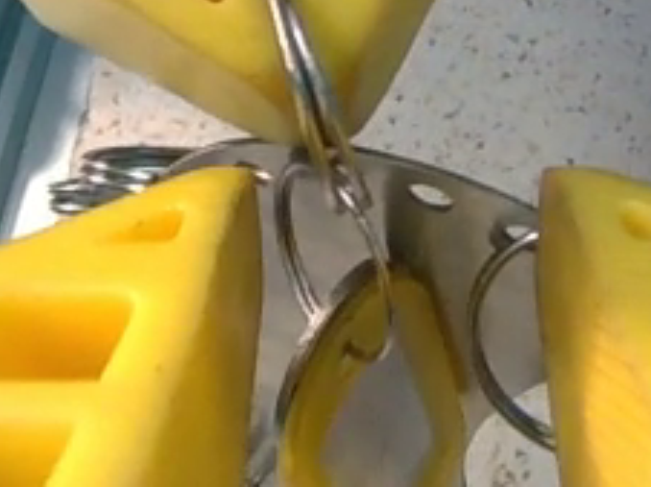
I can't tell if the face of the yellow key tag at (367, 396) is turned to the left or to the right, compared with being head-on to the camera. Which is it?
to the right
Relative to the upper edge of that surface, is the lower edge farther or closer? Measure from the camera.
farther
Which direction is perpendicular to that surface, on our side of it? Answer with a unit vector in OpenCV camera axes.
[0.42, 0.47, -0.78]
